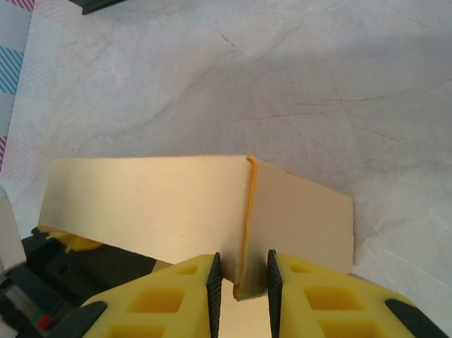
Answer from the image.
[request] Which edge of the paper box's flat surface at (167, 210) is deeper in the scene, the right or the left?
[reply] The left edge
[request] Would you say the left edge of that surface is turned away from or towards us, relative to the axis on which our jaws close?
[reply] Away from us
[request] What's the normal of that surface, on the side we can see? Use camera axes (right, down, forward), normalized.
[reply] x=-0.65, y=-0.16, z=-0.75
